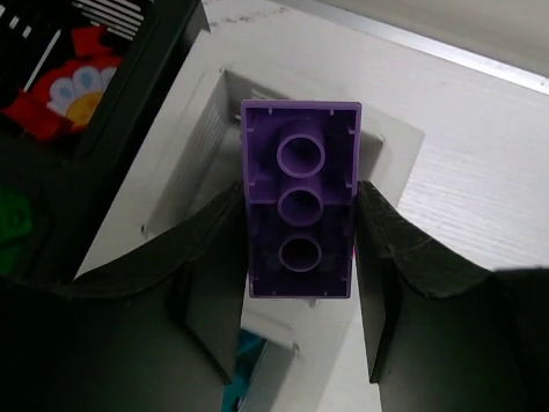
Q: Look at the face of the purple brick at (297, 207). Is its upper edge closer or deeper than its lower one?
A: Closer
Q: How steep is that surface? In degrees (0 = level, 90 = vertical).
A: 26°
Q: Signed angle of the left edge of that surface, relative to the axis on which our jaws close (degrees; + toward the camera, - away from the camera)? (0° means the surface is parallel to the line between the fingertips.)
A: 2
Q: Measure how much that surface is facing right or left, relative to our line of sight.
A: Left by 1°
